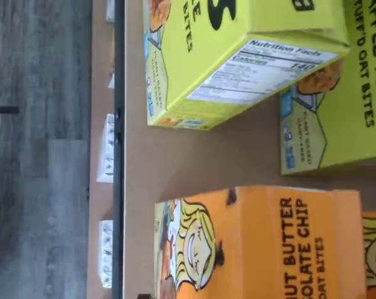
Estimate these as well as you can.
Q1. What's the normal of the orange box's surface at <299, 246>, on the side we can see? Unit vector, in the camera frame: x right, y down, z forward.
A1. (0.28, -0.19, -0.94)

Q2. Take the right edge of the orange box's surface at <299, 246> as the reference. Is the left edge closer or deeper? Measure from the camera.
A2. Closer.

